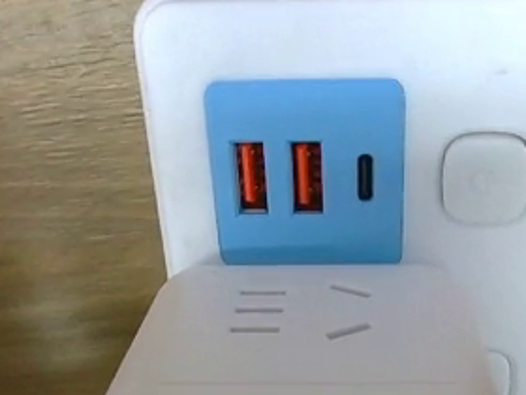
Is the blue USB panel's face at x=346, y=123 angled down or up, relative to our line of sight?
Down

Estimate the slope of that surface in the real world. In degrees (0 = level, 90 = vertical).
3 deg

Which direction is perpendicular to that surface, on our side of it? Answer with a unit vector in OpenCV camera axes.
[-0.13, 0.28, -0.95]

